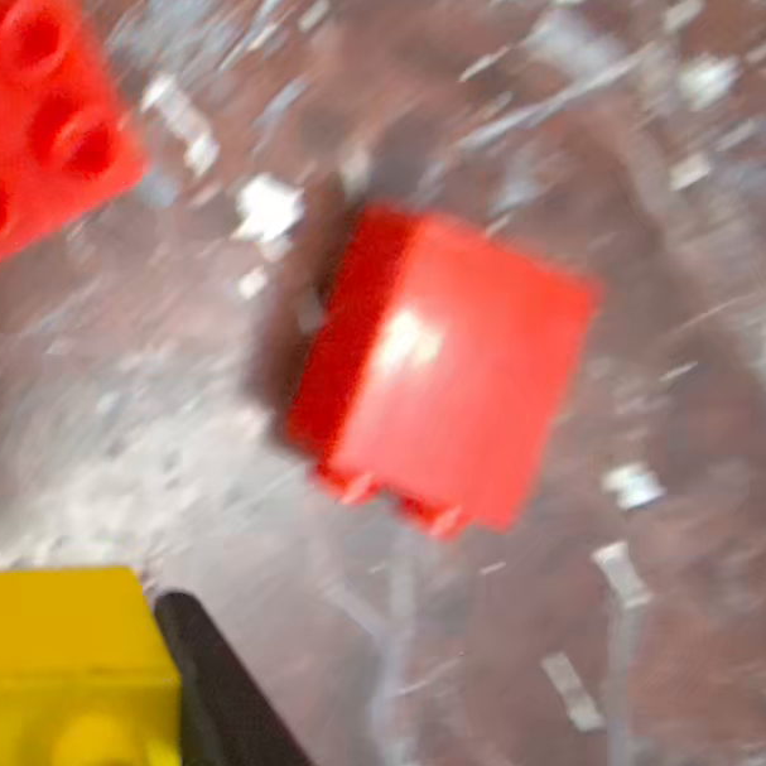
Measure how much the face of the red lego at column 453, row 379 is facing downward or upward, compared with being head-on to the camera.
17 degrees down
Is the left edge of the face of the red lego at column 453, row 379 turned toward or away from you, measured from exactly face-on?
Toward
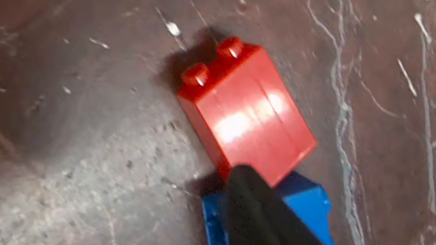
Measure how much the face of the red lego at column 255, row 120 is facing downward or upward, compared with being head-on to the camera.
14 degrees down
